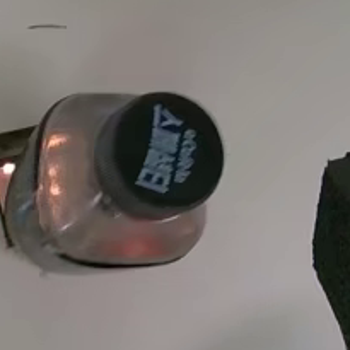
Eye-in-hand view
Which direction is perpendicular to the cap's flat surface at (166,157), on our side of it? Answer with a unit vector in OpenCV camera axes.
(0.36, -0.17, -0.92)
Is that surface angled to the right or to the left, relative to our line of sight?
Right.
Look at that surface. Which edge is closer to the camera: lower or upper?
Lower.
